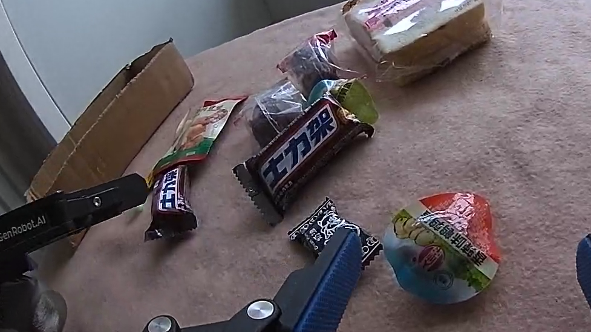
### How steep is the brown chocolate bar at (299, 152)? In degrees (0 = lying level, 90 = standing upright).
6 degrees.

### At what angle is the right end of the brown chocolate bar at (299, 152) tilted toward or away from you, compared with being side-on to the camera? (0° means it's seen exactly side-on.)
Toward by 1 degree.

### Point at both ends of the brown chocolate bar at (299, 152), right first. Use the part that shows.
(352, 103) and (249, 202)

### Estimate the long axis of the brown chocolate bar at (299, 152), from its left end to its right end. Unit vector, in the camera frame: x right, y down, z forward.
(0.73, -0.69, -0.04)

